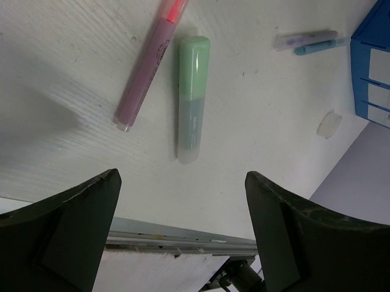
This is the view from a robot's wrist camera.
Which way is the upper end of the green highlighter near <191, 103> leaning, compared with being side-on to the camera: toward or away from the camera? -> Toward the camera
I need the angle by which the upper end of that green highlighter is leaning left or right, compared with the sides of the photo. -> 5 deg right
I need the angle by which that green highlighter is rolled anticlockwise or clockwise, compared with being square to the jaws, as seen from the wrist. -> 5 deg clockwise
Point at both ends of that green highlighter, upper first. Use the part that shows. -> <197, 36> and <186, 164>
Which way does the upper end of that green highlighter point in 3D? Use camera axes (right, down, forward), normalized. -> x=0.08, y=-0.78, z=-0.62
